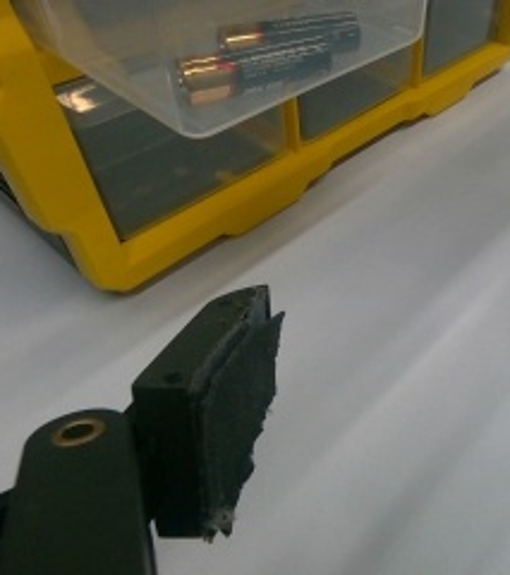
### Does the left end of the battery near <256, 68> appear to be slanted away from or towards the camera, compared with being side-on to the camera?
towards

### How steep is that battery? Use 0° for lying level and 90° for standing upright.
7 deg

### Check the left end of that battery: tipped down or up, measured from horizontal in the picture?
down

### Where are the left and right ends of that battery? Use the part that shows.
<179, 85> and <331, 51>

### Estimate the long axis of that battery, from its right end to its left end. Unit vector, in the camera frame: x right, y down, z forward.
[-0.79, 0.44, -0.43]

